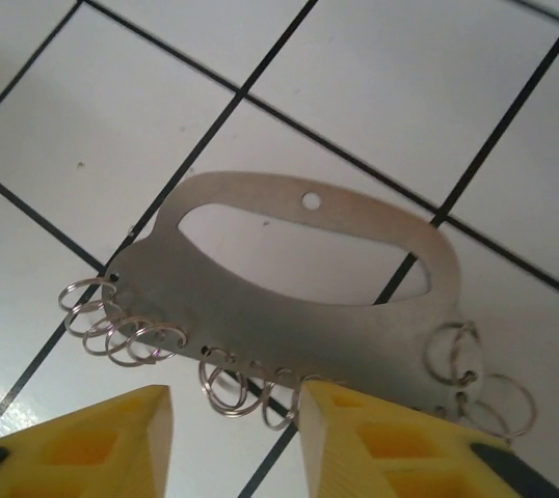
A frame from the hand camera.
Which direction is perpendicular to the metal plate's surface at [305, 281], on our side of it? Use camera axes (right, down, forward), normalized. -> x=0.00, y=-0.20, z=-0.98
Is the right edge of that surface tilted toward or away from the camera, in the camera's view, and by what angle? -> away from the camera by 4 degrees
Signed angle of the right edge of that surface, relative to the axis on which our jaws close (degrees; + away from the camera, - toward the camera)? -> -6
